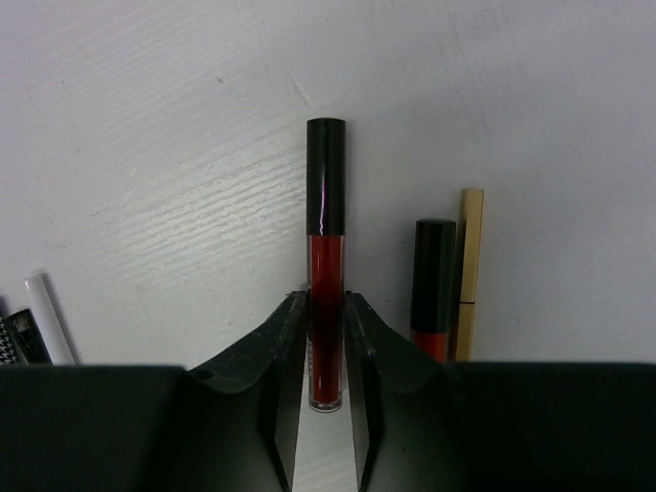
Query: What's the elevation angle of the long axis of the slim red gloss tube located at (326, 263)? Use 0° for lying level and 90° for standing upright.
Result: 1°.
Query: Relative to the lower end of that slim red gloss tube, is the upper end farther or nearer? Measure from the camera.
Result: Nearer.
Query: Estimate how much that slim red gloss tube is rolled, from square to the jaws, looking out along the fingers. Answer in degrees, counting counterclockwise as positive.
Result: -1
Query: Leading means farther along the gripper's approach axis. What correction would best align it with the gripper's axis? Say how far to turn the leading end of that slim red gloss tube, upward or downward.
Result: Turn it 49° down.
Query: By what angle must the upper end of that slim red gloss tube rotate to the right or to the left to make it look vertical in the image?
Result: 0°.
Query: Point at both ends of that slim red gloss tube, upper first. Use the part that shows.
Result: (325, 118) and (326, 412)
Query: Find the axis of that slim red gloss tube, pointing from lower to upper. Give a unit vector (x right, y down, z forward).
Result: (0.00, -0.99, -0.15)
